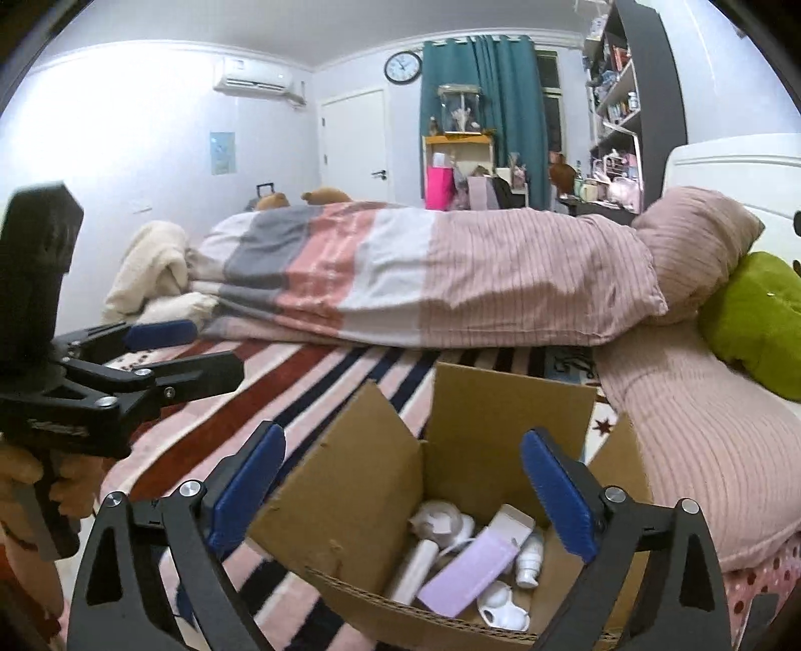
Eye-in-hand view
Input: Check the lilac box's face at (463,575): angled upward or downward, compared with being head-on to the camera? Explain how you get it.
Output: Normal (right, down, forward): [-0.29, -0.83, -0.48]
Result: Upward
